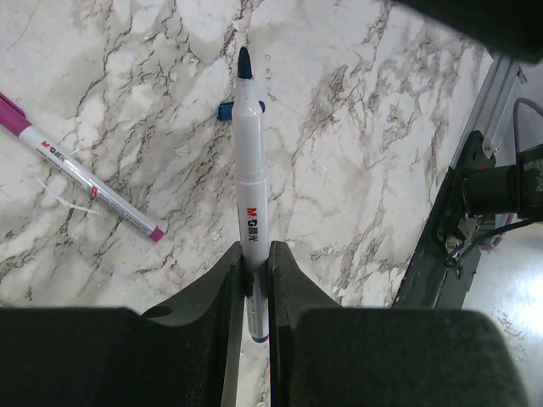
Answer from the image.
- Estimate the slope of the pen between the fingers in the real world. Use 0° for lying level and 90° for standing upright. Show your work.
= Ends: upper (243,47); lower (260,342)
Axis, lower to upper (right, down, forward): [-0.02, -0.82, -0.57]
Up: [0.54, -0.08, -0.84]
Result: 32 degrees.
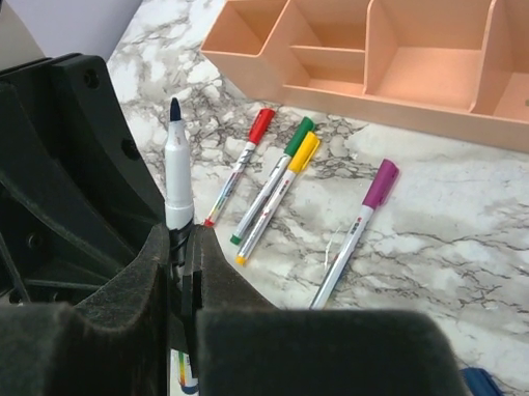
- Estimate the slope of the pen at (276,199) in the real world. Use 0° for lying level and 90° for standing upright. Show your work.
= Ends: upper (315,134); lower (237,263)
Axis, lower to upper (right, down, forward): [0.52, -0.85, 0.07]
Up: [-0.49, -0.36, -0.79]
Result: 0 degrees.
